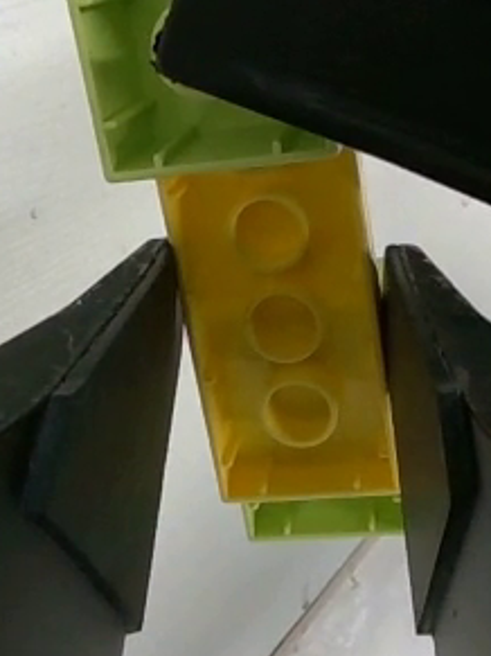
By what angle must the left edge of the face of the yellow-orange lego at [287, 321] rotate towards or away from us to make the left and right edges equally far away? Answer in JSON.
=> {"turn": "towards", "degrees": 9}
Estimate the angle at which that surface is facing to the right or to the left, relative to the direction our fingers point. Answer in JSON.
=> {"direction": "left", "degrees": 7}
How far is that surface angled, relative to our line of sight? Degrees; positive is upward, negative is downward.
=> -21
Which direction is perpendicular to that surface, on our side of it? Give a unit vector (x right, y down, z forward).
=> [-0.19, 0.36, -0.91]
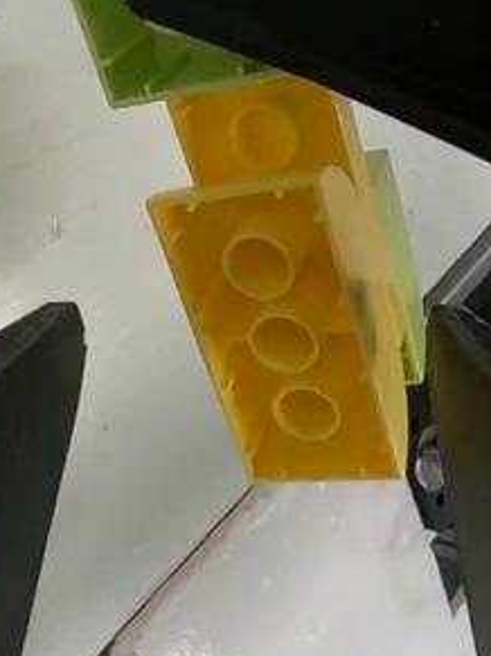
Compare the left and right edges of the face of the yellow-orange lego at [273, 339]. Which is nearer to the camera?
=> right
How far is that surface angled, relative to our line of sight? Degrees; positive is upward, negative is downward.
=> -34
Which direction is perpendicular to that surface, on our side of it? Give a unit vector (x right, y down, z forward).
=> [-0.27, 0.53, -0.80]
